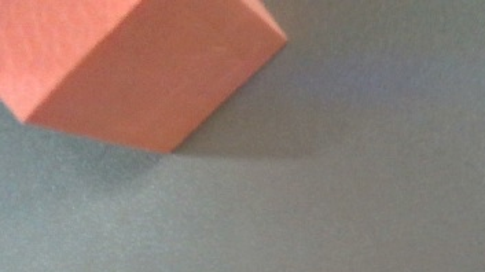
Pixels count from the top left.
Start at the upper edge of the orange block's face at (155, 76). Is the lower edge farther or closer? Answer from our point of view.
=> farther
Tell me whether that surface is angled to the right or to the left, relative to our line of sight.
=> to the right
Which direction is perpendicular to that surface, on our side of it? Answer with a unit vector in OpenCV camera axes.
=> x=0.58, y=0.74, z=-0.33
